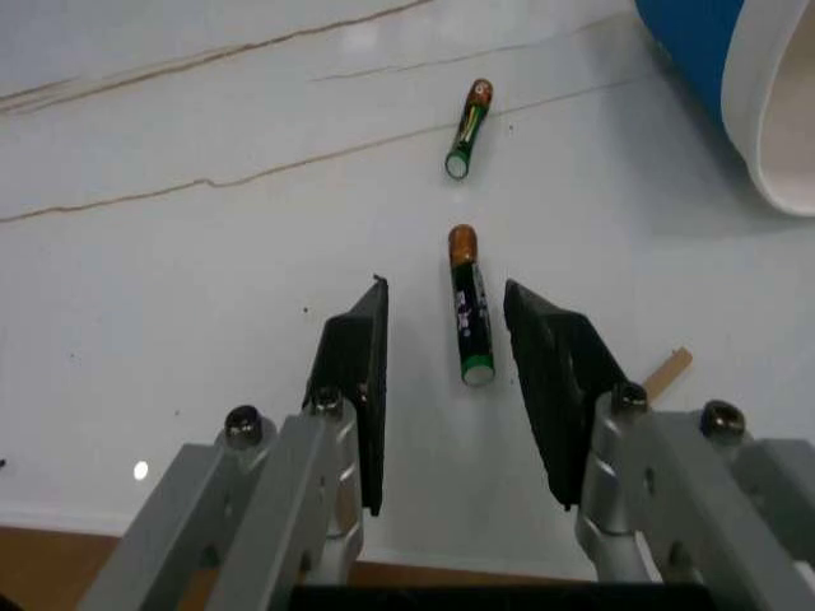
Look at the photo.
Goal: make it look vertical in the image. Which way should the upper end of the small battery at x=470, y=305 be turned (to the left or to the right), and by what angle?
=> Turn it to the right by 7 degrees
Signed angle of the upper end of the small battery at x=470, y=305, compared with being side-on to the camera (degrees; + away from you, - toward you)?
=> 37
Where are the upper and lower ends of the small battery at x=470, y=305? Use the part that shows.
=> x=460, y=225 and x=480, y=385
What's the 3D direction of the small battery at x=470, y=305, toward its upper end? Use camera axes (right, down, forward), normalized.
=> [-0.05, -0.80, 0.60]
